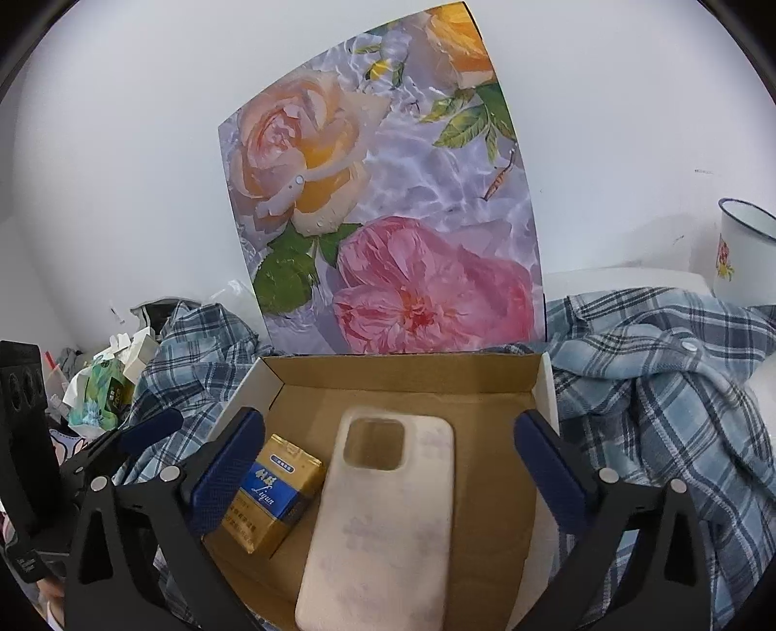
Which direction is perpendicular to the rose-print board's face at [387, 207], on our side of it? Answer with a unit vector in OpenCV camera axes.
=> x=-0.40, y=0.36, z=-0.85
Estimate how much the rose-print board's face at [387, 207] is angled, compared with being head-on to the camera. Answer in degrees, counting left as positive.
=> 24
